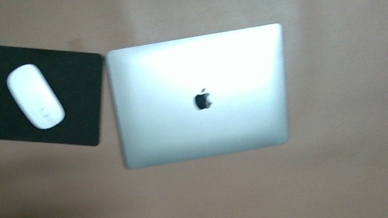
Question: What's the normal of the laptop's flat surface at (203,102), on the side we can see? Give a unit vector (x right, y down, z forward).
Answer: (0.20, 0.05, -0.98)

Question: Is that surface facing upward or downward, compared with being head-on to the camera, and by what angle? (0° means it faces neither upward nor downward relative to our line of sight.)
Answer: 2° downward

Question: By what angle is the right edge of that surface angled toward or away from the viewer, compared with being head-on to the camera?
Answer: 13° away from the viewer

